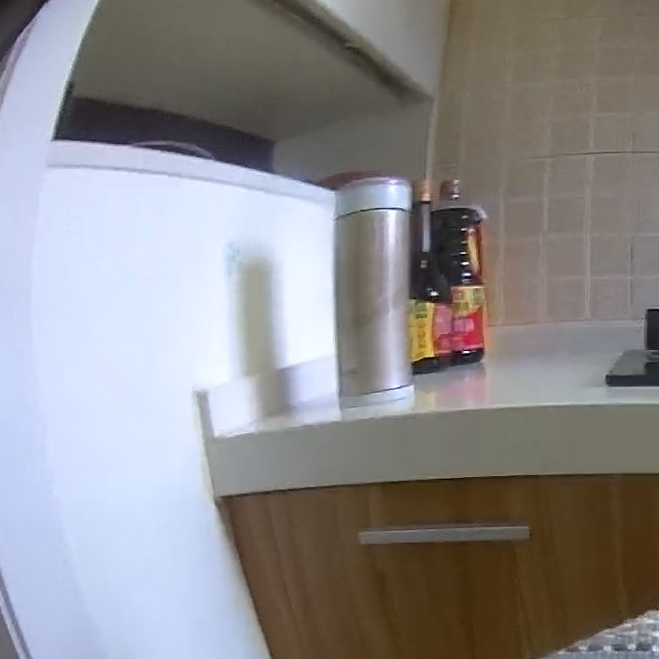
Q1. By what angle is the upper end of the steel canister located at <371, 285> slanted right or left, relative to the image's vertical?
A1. Left by 1°.

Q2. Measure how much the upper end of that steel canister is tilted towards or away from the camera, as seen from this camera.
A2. Away by 5°.

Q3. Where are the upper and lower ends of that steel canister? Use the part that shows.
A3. <374, 177> and <376, 394>

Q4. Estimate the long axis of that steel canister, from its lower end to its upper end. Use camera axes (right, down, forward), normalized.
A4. [-0.11, -0.99, 0.02]

